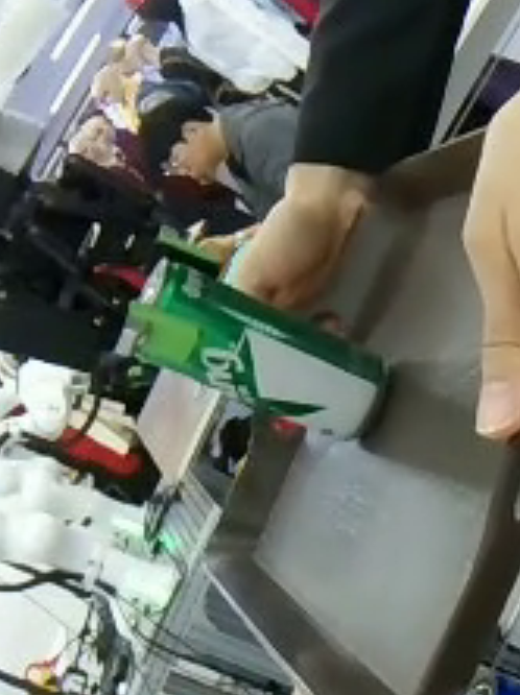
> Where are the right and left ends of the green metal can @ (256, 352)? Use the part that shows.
(376, 405) and (135, 298)
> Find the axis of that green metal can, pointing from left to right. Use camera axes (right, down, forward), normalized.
[0.86, 0.39, 0.34]
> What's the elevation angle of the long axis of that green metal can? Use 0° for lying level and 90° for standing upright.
80°.
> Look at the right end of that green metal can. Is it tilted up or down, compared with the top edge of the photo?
Down.
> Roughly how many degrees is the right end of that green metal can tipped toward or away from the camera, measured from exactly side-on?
Away by 20°.
